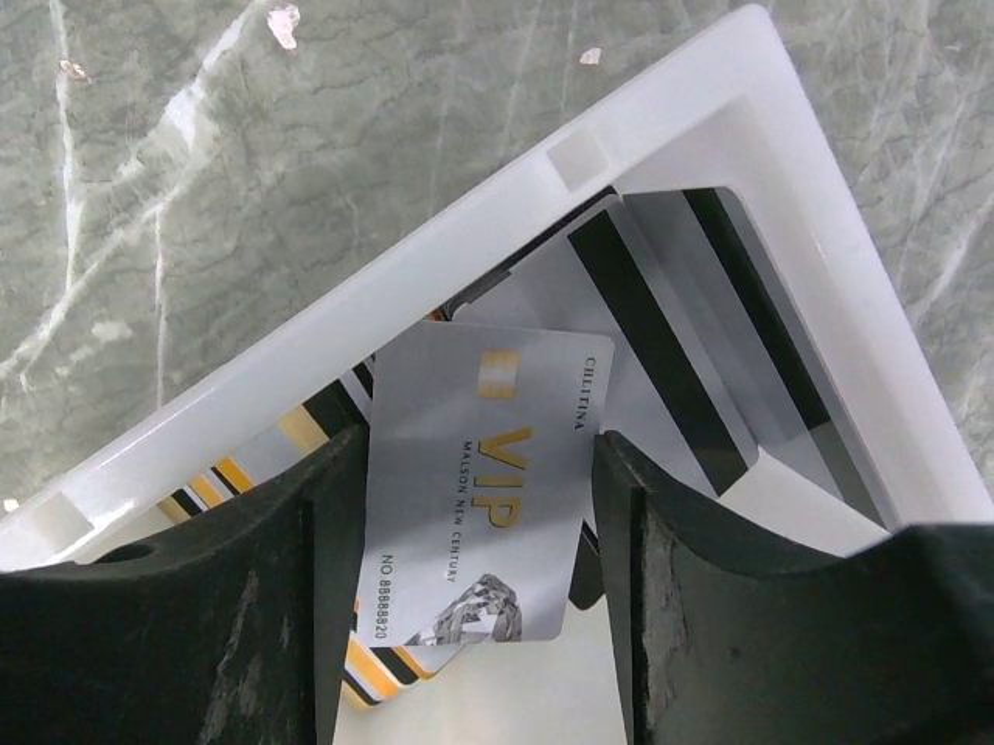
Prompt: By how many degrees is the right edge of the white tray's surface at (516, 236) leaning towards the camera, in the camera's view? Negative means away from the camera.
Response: -10

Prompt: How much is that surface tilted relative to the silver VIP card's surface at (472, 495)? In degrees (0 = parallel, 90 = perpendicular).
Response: 1°.

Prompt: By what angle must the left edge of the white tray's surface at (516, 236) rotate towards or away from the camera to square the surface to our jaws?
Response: Turn it away from the camera by 10°.

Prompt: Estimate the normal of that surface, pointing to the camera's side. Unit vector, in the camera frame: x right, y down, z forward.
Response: x=0.15, y=0.26, z=-0.95

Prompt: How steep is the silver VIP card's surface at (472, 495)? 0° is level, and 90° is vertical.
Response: 3°.

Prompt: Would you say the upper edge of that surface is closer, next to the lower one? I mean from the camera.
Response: Yep.

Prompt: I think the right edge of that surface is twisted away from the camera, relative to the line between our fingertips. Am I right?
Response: Yep.

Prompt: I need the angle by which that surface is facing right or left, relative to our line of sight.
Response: Right by 6°.

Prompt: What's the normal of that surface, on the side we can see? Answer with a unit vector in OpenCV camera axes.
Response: x=0.14, y=0.26, z=-0.96

